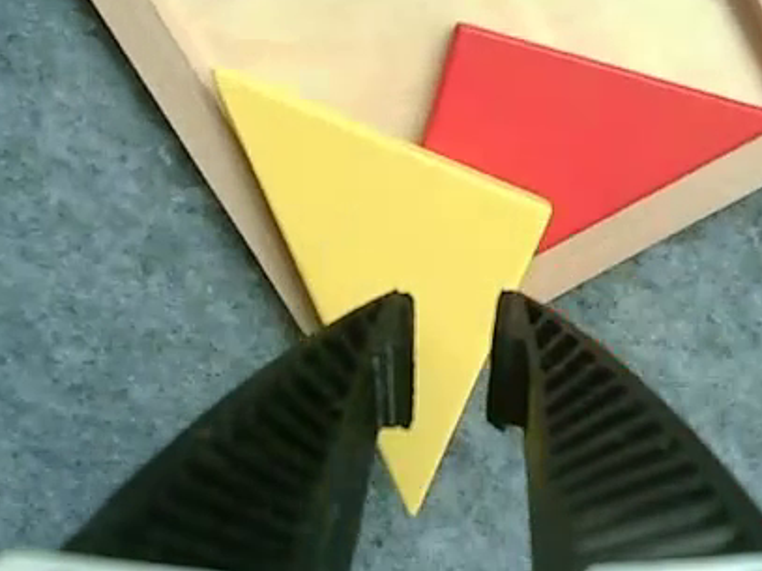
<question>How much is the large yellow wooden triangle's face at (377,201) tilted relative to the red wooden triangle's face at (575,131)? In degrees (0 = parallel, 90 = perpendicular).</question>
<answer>8 deg</answer>
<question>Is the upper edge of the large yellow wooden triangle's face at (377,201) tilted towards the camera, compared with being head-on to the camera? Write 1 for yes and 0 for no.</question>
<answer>1</answer>
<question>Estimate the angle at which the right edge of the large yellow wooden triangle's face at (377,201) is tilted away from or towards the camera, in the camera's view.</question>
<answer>12 deg towards</answer>
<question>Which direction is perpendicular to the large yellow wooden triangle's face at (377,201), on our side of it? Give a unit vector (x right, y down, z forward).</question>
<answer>x=-0.20, y=0.29, z=-0.94</answer>
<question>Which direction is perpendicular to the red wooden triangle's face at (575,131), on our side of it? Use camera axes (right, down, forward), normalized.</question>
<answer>x=-0.06, y=0.30, z=-0.95</answer>
